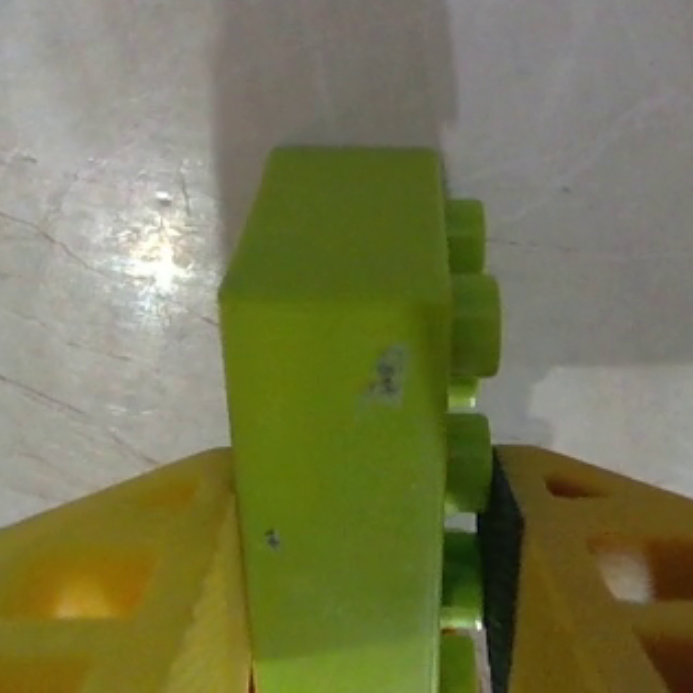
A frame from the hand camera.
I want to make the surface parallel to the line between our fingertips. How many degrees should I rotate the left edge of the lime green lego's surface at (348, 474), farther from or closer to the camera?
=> turn it 2° closer to the camera
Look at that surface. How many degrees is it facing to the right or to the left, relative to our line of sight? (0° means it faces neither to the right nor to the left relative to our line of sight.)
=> 4° to the left
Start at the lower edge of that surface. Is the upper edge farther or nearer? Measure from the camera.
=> nearer
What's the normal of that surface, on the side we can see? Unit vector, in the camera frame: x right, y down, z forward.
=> [-0.05, 0.53, -0.85]
